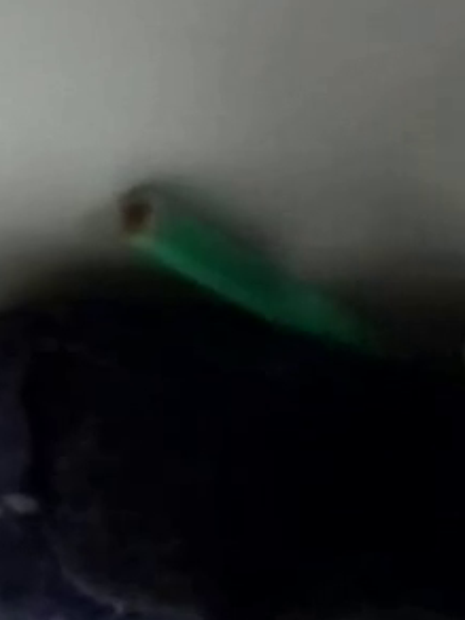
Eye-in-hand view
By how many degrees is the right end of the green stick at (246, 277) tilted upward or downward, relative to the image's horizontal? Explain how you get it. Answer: Ends: right (377, 349); left (119, 207)
Result: 29 deg down.
